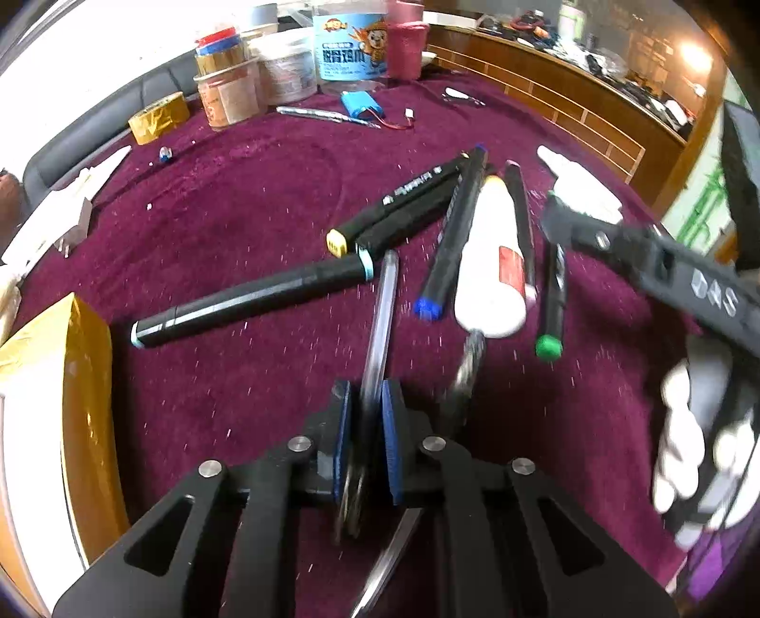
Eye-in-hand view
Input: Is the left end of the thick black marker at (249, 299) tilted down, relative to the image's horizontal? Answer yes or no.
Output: Yes
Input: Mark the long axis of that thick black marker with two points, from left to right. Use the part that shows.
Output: (130, 338) and (372, 265)
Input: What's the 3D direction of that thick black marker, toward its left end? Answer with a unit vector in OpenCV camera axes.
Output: (-0.95, 0.27, -0.17)
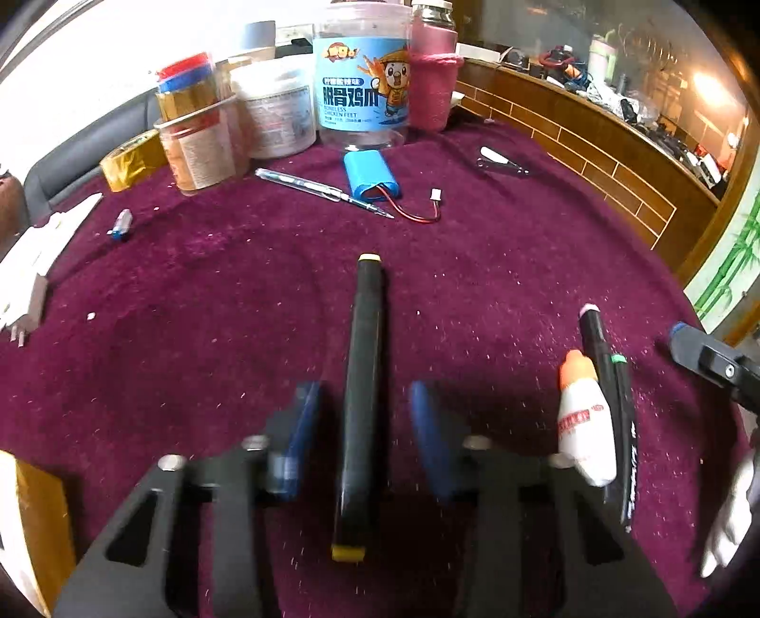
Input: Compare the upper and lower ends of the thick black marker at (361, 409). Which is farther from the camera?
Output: The upper end
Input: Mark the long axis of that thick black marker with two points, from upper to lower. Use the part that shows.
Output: (372, 254) and (349, 562)
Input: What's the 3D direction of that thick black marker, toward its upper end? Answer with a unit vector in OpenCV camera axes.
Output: (0.03, -0.78, 0.63)
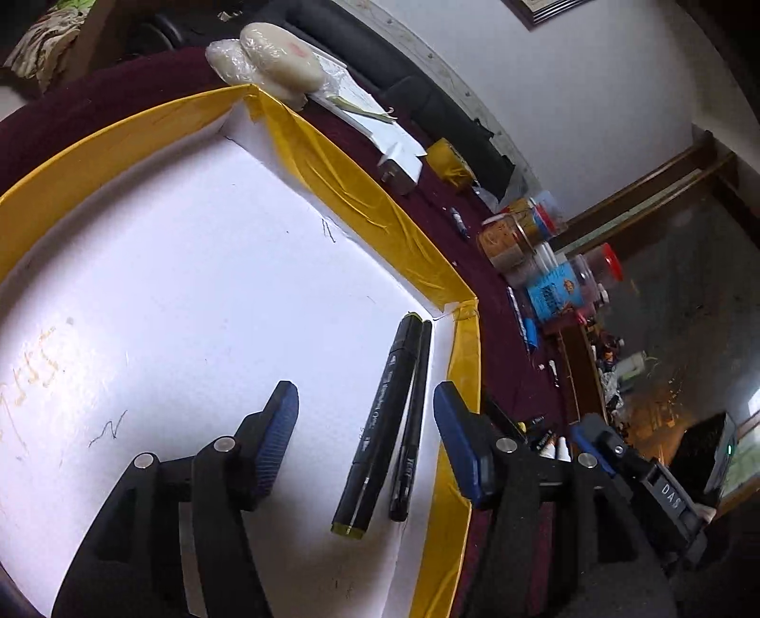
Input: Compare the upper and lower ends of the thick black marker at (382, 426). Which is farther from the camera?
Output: The upper end
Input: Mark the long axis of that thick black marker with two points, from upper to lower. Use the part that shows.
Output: (414, 314) and (345, 536)
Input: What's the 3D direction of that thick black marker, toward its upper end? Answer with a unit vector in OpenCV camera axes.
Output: (0.25, -0.64, 0.73)
